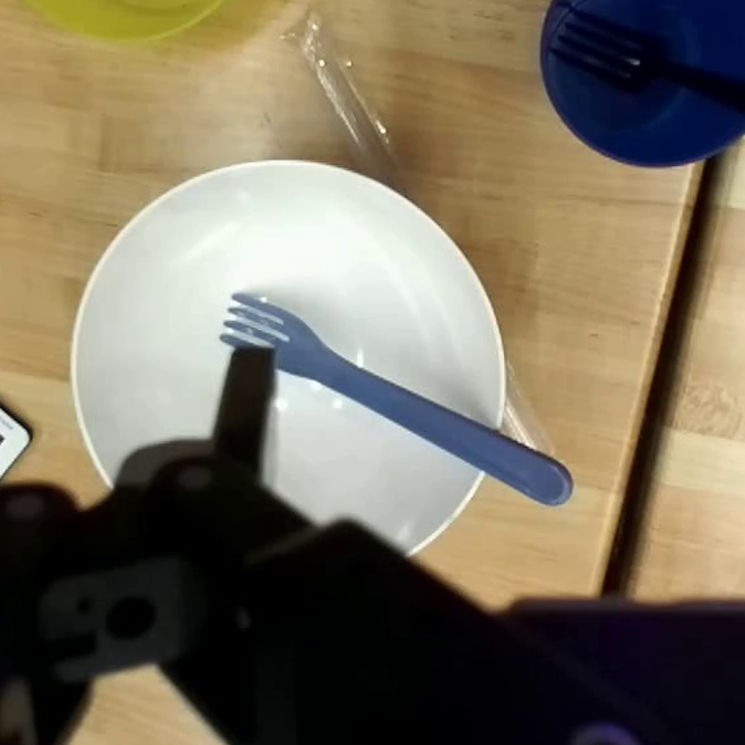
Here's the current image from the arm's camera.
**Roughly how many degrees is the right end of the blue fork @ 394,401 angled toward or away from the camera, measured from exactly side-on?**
28 deg toward the camera

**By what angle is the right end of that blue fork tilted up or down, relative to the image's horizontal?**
29 deg down

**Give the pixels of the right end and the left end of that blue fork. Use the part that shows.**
569,497 and 225,308

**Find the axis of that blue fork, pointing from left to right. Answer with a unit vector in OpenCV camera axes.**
x=0.77, y=0.41, z=-0.48

